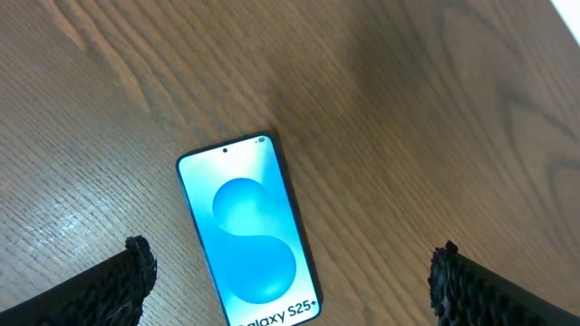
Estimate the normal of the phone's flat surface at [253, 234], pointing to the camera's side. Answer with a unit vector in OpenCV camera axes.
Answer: x=0.20, y=0.06, z=-0.98
